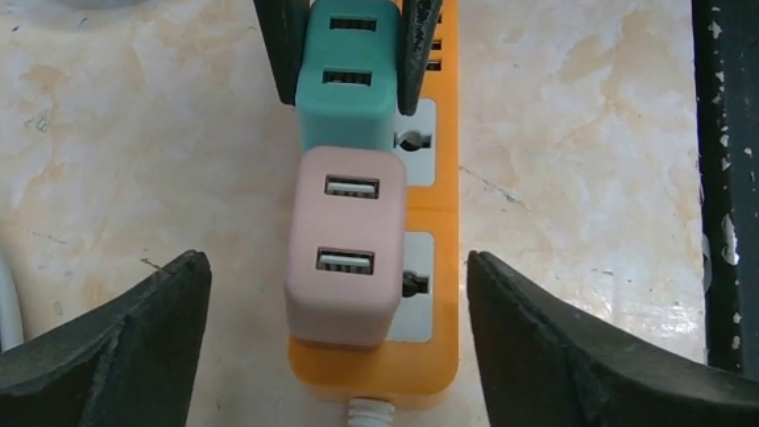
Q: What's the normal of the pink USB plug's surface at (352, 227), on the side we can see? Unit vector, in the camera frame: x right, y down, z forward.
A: x=0.06, y=-0.38, z=-0.92
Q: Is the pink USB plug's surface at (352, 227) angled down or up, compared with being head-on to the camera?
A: up
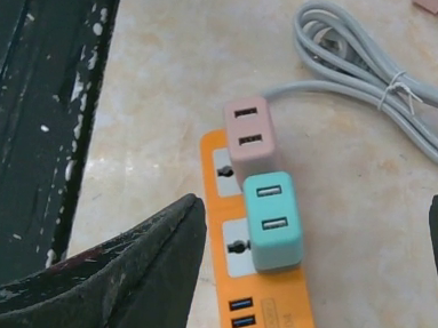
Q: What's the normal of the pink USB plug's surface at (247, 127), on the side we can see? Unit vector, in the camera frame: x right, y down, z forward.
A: x=-0.20, y=-0.47, z=-0.86
